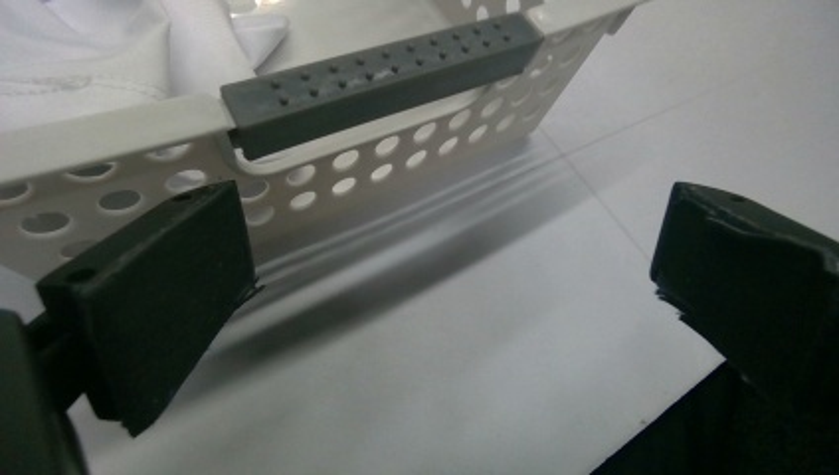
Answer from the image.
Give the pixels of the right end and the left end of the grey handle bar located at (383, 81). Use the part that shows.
(542, 35) and (227, 128)
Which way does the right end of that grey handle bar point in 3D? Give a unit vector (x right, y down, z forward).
(0.84, -0.39, 0.38)
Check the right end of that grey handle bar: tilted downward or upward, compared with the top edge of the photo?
up
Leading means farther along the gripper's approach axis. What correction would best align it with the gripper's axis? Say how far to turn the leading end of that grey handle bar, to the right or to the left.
turn it left by 60°
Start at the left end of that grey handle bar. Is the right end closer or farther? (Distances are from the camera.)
farther
